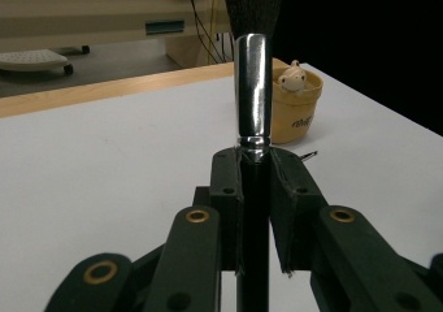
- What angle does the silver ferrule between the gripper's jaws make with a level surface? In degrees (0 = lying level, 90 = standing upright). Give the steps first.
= Ends: lower (253,161); upper (253,34)
Axis, upper to lower (right, down, forward): x=0.00, y=1.00, z=0.05
Up: x=0.10, y=-0.76, z=-0.64
Result: 52 degrees
